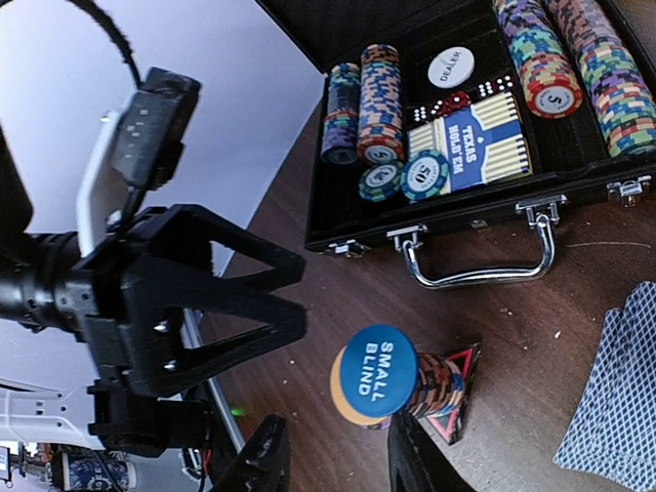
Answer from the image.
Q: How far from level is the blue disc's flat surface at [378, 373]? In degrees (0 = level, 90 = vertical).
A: 2°
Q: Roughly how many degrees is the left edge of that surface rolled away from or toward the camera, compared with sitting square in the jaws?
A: Away from the camera by 41°
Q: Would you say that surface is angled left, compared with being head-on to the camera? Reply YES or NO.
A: YES
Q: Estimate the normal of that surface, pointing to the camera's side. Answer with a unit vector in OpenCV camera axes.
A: [-0.68, -0.31, -0.66]
